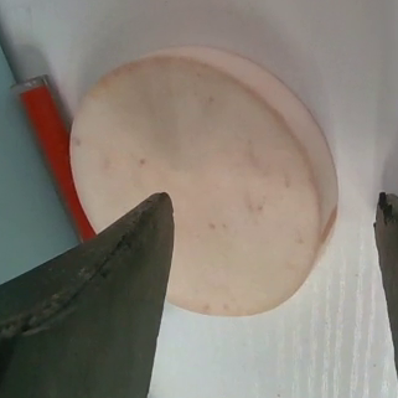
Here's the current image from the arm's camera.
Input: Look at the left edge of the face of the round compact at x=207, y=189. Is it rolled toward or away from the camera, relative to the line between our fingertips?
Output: Away from the camera
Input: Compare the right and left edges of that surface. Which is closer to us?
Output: The right edge
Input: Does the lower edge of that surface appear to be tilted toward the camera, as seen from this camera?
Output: No
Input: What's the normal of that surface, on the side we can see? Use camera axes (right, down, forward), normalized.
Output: [-0.50, 0.45, -0.74]
